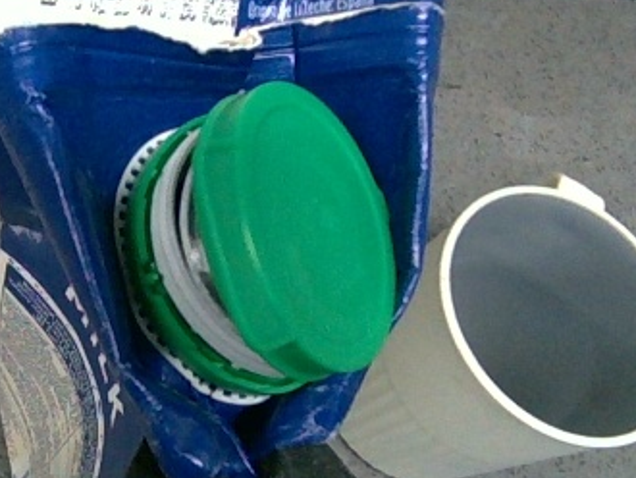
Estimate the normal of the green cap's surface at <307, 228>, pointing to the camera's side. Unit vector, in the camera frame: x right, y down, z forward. [0.77, -0.26, -0.58]
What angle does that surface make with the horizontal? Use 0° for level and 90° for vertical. 28°
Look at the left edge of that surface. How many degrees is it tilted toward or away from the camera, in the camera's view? 52° toward the camera
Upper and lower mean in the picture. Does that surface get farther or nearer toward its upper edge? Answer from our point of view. Farther
